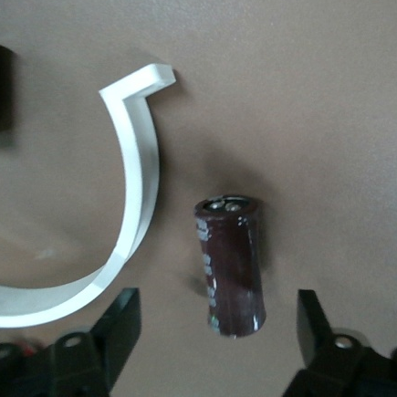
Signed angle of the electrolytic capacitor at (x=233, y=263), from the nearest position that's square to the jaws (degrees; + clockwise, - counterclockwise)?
-2

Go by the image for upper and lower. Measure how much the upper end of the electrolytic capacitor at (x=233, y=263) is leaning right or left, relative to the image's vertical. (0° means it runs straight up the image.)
4 degrees left

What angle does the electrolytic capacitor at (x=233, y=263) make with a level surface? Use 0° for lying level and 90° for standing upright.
0 degrees

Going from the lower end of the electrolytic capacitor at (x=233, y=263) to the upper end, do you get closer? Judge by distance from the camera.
yes

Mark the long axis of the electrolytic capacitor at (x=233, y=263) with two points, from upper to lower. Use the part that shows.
(x=228, y=195) and (x=238, y=337)

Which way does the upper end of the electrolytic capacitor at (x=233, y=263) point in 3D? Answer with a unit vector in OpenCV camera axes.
x=-0.09, y=-0.95, z=-0.29

